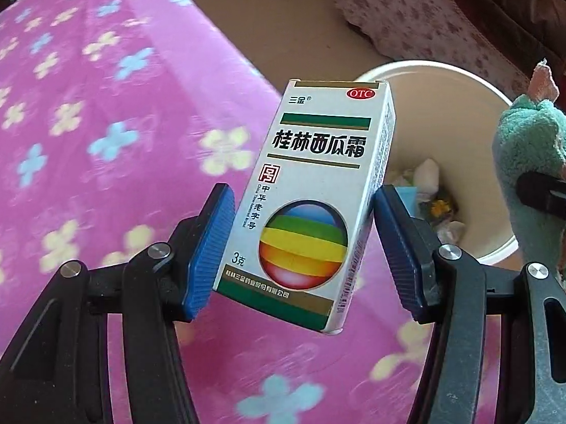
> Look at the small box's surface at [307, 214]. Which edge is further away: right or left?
The left edge
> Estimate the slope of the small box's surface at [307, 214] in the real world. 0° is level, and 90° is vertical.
20 degrees
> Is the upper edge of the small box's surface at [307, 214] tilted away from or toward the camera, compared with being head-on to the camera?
Away from the camera
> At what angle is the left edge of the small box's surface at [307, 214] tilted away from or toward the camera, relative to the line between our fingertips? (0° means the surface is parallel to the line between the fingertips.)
Away from the camera by 20 degrees
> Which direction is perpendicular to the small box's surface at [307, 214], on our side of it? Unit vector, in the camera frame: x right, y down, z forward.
x=-0.38, y=-0.23, z=-0.90
